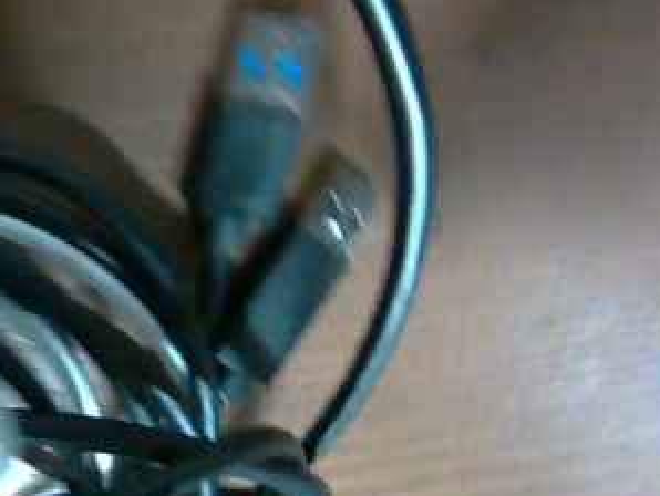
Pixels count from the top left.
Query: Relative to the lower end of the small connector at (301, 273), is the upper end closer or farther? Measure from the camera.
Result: Farther
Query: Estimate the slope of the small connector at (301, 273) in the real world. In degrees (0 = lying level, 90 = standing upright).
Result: 9°
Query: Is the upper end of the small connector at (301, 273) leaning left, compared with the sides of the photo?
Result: Nope
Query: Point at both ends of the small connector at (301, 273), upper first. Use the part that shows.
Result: (365, 166) and (241, 372)
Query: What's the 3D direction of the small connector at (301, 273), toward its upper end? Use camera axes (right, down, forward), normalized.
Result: x=0.46, y=-0.86, z=0.21
